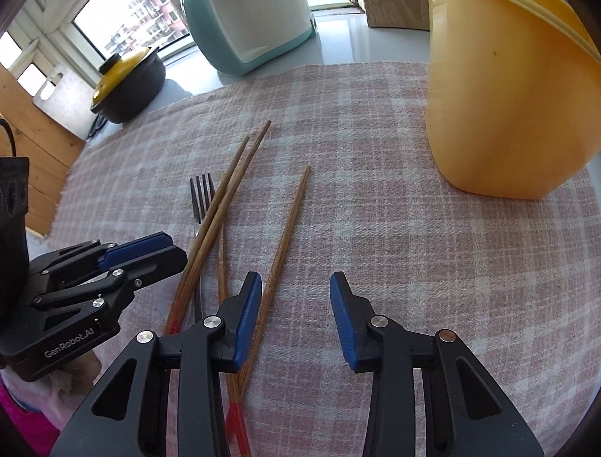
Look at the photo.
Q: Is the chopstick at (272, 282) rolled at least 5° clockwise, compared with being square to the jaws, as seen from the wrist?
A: Yes
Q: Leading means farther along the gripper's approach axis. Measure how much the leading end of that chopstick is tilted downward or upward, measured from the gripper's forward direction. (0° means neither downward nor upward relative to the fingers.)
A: Up by 58°
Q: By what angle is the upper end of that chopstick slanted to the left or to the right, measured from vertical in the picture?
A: Right by 16°
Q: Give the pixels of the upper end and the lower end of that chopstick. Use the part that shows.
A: (307, 165) and (239, 398)
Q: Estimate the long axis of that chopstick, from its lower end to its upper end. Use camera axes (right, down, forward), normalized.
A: x=0.26, y=-0.93, z=0.25
